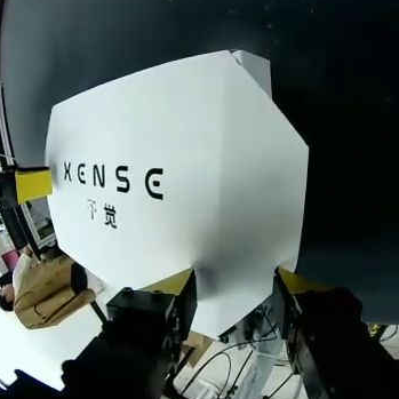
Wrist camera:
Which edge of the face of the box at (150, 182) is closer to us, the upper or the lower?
upper

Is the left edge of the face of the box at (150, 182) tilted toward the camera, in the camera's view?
no

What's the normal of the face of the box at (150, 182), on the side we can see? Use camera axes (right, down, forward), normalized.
[-0.58, 0.18, -0.80]

